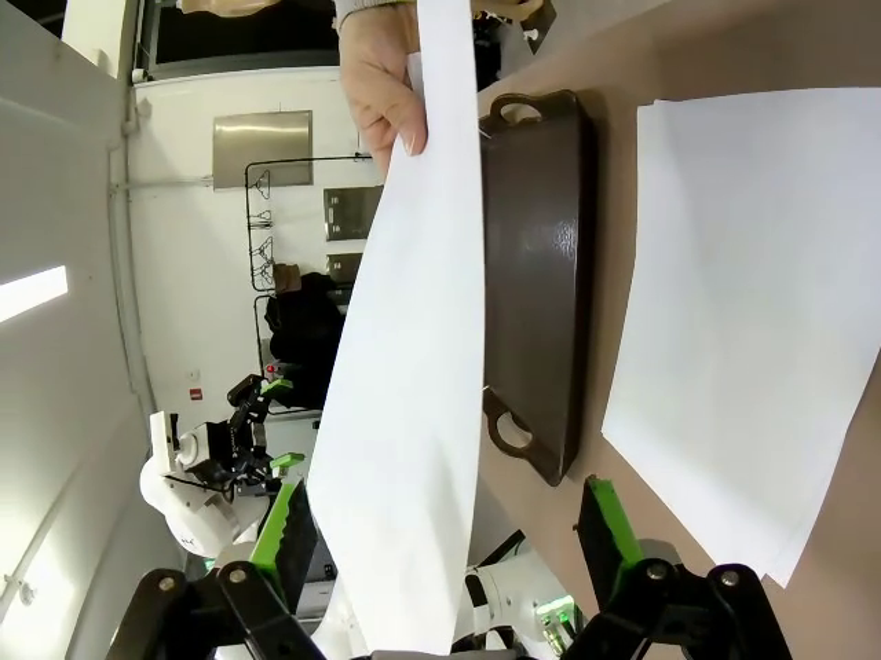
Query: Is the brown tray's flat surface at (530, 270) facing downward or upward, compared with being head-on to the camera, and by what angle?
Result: 6° downward
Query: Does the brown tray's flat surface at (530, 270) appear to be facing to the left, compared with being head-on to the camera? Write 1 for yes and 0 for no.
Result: 1
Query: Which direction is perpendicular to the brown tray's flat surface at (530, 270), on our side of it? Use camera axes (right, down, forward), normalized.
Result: (-0.96, 0.10, -0.27)
